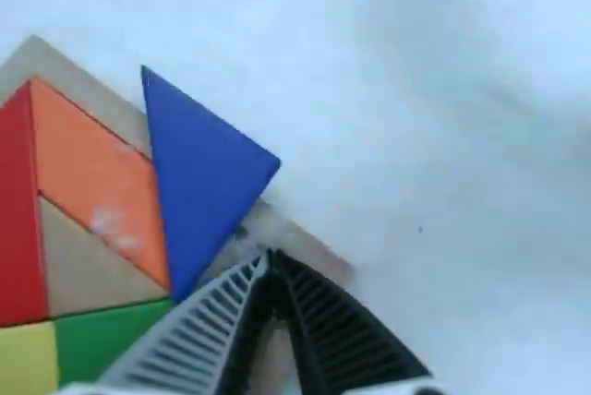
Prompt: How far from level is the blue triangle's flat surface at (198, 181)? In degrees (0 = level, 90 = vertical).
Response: 2 deg

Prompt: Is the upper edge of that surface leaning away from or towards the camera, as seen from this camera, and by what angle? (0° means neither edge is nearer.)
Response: 3 deg away from the camera

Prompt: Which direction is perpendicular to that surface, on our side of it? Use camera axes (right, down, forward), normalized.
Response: x=0.01, y=-0.01, z=-1.00

